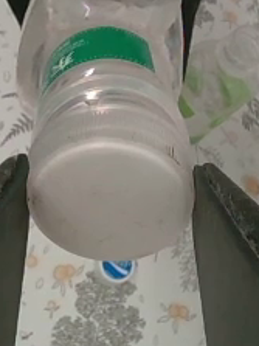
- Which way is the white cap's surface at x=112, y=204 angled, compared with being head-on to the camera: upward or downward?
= down
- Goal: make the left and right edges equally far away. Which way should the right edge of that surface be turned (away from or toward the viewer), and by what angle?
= turn it 1° away from the viewer
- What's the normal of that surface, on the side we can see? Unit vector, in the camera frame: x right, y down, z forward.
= x=0.01, y=0.60, z=-0.80
